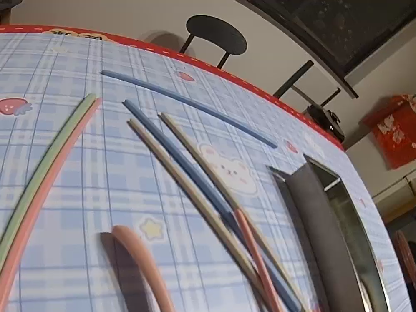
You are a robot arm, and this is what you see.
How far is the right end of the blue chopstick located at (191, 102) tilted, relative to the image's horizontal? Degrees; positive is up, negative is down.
-23

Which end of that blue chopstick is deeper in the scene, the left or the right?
The right end

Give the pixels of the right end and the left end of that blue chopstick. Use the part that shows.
(277, 147) and (100, 71)

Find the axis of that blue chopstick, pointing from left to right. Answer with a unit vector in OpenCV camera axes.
(0.84, 0.36, 0.41)

